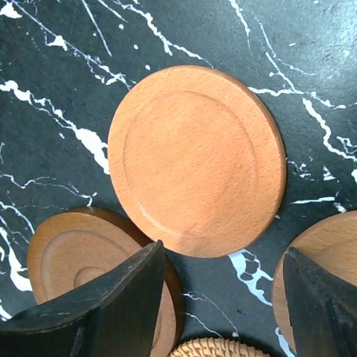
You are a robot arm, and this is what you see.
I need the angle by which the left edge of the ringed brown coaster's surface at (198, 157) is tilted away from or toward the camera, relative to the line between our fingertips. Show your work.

Normal (right, down, forward): (-0.49, 0.24, -0.84)
Line between the fingertips: (0.99, 0.00, -0.15)
Result: 21° away from the camera

